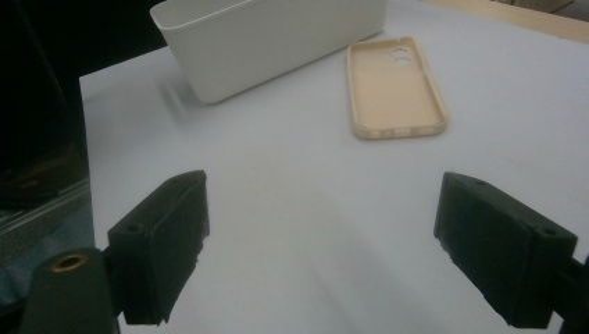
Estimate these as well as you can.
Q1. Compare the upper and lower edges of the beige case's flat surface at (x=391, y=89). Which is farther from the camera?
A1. upper

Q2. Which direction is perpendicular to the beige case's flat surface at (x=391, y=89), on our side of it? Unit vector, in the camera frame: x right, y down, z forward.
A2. x=-0.16, y=-0.66, z=-0.73

